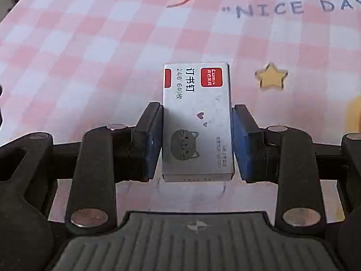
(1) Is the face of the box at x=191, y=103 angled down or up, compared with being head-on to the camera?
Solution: Up.
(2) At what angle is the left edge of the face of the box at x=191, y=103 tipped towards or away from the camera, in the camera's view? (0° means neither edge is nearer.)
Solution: Away by 2°.
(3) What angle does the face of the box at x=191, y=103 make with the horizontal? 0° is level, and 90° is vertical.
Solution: 9°.
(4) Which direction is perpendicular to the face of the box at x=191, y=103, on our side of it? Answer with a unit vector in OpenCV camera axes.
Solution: [-0.05, -0.35, -0.94]
